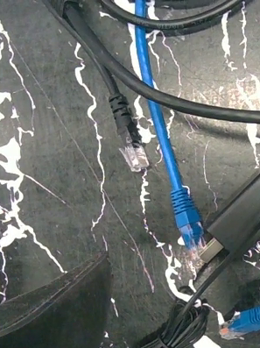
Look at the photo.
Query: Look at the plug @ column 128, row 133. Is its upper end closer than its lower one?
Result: No.
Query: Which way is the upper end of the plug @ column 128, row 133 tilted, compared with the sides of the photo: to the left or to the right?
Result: To the left.
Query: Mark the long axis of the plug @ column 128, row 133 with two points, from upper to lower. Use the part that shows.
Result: column 115, row 94 and column 141, row 170
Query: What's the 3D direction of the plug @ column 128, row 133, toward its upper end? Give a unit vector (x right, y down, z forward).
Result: x=-0.30, y=-0.94, z=0.17
